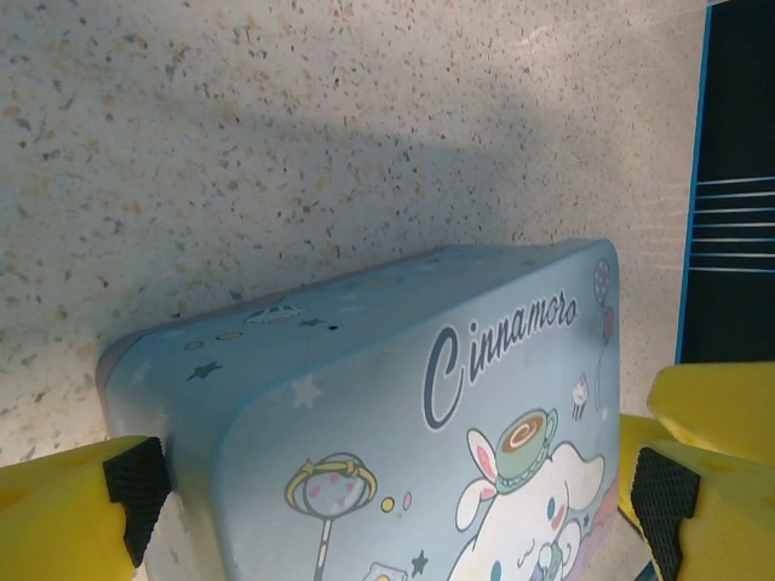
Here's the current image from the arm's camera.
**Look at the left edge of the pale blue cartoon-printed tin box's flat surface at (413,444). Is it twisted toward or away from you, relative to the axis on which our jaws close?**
Toward

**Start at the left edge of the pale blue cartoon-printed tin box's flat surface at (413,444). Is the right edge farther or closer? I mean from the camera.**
Farther

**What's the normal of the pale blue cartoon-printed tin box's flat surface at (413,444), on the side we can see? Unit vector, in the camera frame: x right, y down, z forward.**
(0.70, 0.05, -0.72)

